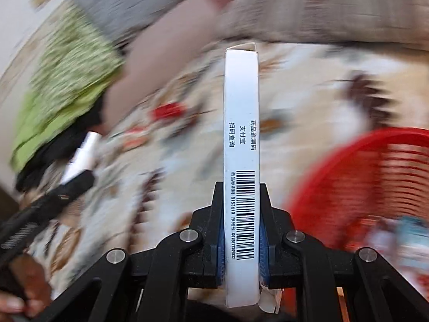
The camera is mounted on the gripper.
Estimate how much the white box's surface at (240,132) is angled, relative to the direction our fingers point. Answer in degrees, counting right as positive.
7

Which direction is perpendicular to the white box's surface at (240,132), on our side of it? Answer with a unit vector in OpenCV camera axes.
x=0.02, y=0.02, z=-1.00

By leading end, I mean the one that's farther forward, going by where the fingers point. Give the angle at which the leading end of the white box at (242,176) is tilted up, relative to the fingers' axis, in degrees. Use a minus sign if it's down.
66

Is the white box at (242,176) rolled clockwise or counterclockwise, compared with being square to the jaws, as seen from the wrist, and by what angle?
1 deg counterclockwise

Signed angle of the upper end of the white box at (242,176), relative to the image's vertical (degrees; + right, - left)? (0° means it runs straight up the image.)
-1

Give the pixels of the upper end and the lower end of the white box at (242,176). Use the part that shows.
(240,44) and (243,307)

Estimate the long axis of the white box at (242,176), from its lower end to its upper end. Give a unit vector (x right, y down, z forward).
x=0.00, y=-1.00, z=0.02

